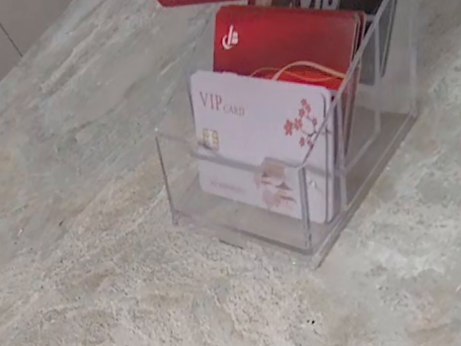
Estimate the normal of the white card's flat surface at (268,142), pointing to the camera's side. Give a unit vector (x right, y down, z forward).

(-0.68, 0.29, -0.68)

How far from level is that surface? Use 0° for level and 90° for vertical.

61 degrees

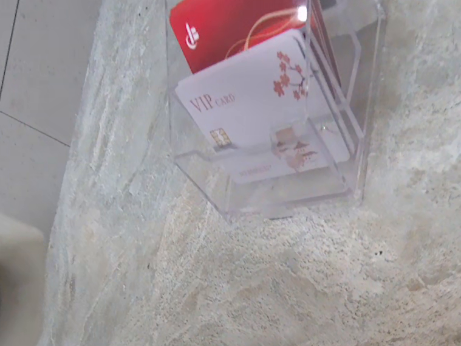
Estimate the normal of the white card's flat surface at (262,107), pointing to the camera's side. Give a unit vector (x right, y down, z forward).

(-0.54, 0.59, -0.60)

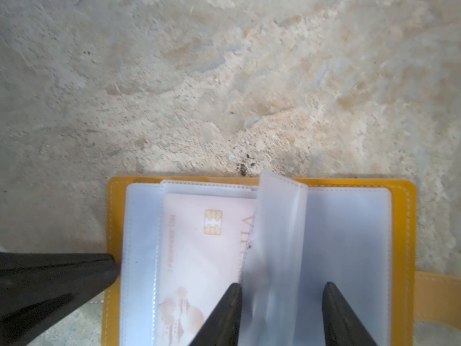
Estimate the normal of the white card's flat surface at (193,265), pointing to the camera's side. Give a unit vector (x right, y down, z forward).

(-0.37, -0.06, -0.93)

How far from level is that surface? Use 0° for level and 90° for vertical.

2 degrees

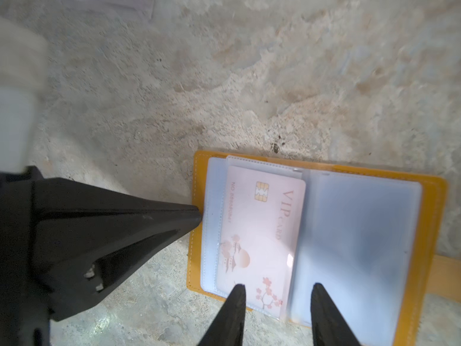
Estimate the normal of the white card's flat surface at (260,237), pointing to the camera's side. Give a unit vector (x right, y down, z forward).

(-0.48, 0.06, -0.88)

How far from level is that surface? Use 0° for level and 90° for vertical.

0 degrees

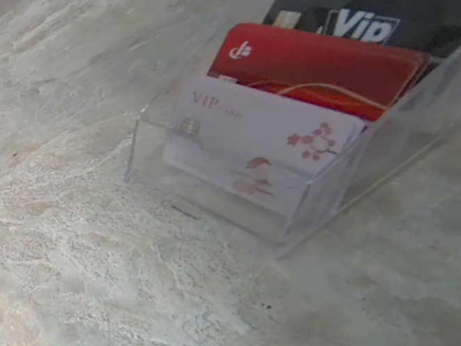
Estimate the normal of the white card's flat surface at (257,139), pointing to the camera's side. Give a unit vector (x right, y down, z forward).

(-0.57, 0.23, -0.79)

